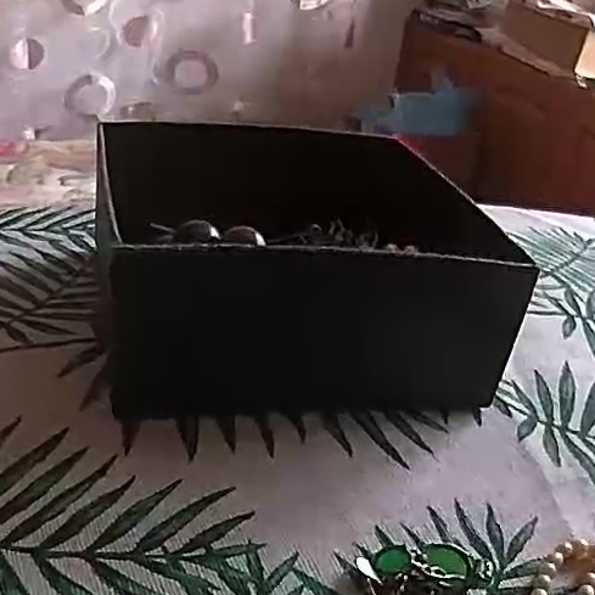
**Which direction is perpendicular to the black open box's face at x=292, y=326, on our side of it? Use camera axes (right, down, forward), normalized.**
(0.25, 0.50, -0.83)

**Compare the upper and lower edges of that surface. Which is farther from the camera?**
lower

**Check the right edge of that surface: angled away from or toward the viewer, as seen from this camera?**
away

